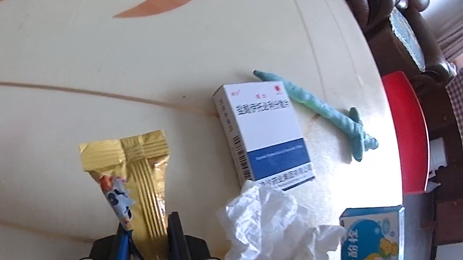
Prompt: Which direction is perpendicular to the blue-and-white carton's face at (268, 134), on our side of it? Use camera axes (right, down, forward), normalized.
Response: (0.45, -0.33, -0.83)

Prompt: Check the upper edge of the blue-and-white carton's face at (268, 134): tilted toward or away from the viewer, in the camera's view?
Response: Away from the viewer

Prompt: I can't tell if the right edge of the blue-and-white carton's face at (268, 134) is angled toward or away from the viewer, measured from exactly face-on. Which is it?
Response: Away from the viewer

